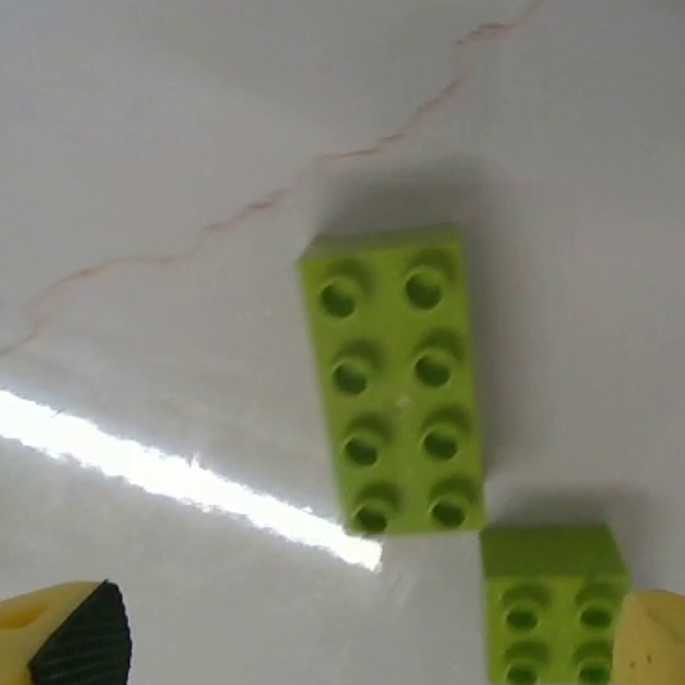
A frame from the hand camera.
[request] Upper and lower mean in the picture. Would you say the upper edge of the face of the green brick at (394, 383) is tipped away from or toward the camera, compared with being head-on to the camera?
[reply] toward the camera
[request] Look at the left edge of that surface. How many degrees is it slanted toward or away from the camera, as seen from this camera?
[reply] 0 deg
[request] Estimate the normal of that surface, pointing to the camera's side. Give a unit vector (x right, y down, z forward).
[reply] (-0.07, 0.30, -0.95)
